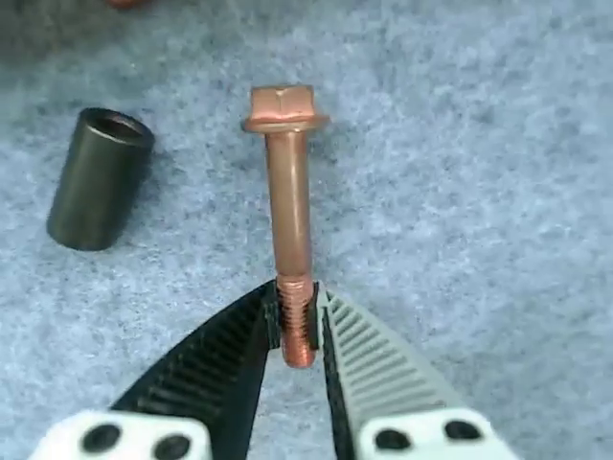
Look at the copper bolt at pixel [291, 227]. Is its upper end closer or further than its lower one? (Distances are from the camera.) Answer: Closer
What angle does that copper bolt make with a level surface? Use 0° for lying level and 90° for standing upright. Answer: 2 degrees
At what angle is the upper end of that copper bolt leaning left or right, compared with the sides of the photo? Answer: 3 degrees left
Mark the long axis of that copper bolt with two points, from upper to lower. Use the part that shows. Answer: [284, 85] and [298, 367]
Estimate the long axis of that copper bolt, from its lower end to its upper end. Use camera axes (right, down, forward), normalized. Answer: [-0.03, -0.89, -0.46]
